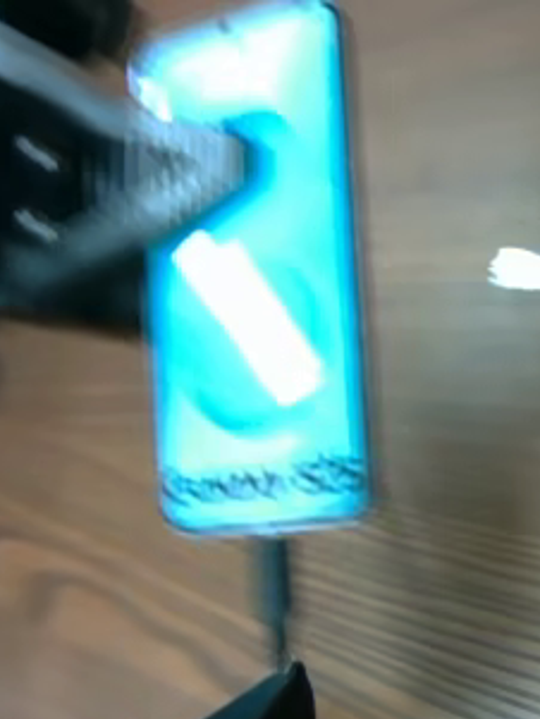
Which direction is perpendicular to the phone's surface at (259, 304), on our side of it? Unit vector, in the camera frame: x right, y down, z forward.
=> (-0.66, -0.07, -0.74)
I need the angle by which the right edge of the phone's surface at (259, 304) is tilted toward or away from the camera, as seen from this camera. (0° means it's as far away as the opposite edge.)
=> toward the camera by 43 deg
